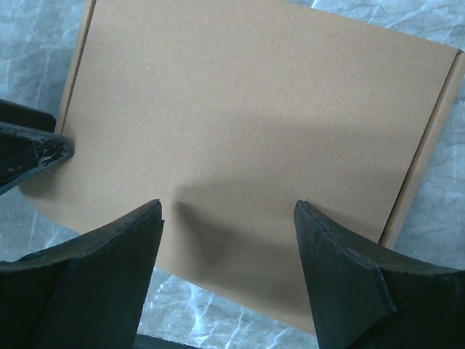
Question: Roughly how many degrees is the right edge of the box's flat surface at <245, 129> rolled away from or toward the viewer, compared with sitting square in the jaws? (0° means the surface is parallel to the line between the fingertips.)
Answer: Toward the viewer by 9°

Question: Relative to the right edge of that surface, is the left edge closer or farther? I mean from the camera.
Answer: Farther

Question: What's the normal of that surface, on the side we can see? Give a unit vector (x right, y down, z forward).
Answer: [-0.19, 0.07, -0.98]

